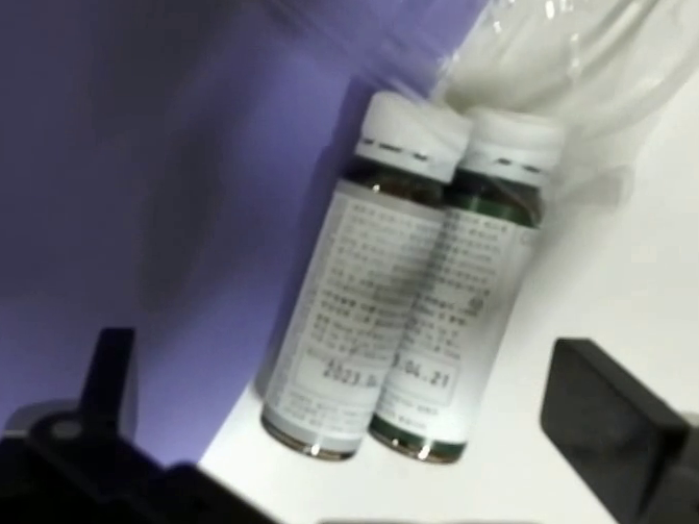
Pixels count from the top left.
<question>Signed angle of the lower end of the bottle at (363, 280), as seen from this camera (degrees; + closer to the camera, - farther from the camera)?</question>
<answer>-6</answer>
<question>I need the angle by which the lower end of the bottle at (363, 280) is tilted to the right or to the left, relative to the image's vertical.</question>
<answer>20° left.</answer>
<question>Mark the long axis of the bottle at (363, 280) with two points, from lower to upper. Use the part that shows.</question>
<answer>(302, 452) and (427, 102)</answer>
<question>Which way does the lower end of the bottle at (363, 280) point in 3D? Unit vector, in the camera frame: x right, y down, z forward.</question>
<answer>x=-0.32, y=0.94, z=0.08</answer>
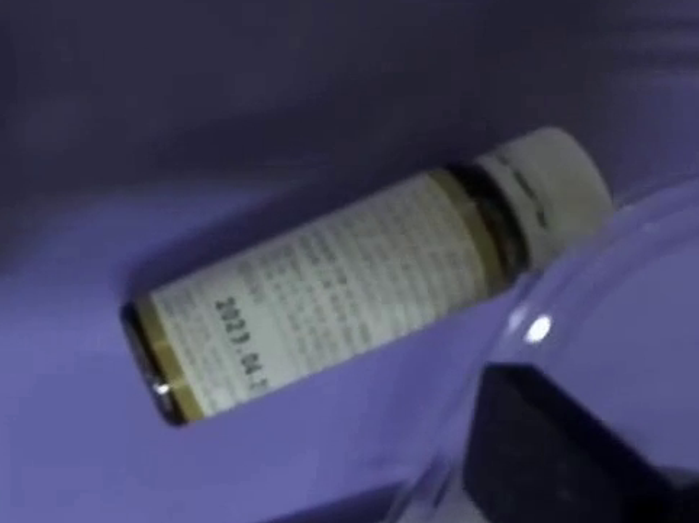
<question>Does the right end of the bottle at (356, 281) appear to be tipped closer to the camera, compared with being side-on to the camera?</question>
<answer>No.</answer>
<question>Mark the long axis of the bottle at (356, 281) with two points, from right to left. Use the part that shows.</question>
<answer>(600, 175) and (142, 373)</answer>
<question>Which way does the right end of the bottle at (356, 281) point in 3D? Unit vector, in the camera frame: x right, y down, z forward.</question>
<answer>x=0.90, y=-0.41, z=0.16</answer>
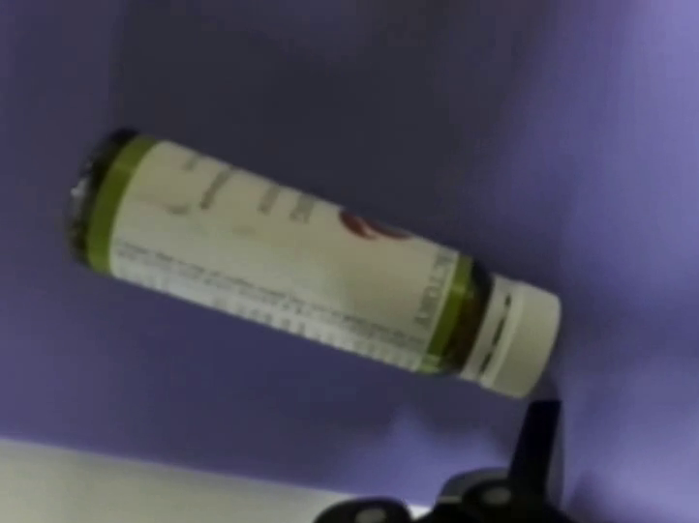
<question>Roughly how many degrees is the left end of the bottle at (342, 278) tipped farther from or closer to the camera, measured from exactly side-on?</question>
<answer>2° farther.</answer>
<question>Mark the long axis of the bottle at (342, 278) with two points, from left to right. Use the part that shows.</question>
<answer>(74, 186) and (551, 351)</answer>
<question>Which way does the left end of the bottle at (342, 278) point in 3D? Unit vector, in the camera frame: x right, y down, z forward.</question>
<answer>x=-0.94, y=-0.34, z=0.04</answer>
